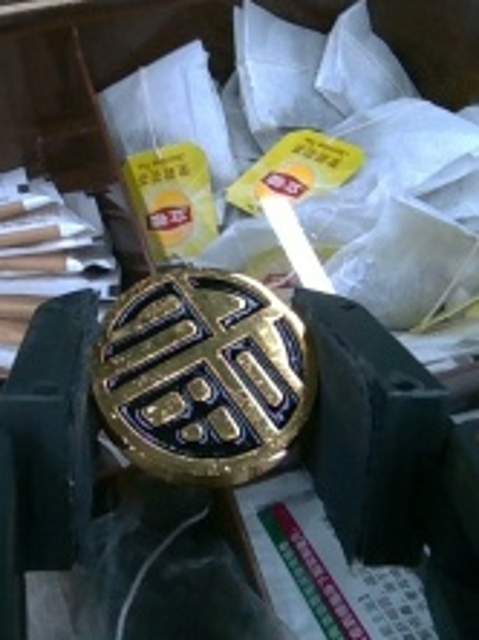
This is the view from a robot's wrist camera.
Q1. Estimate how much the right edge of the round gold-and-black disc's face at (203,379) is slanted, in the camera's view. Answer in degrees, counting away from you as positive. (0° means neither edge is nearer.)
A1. 0

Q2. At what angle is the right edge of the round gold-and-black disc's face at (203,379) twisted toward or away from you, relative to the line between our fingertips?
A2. Toward me by 6 degrees.

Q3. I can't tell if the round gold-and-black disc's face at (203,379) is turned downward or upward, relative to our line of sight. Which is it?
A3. Upward.

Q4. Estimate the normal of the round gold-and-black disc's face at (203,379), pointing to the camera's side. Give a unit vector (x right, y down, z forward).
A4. [0.04, -0.58, -0.81]

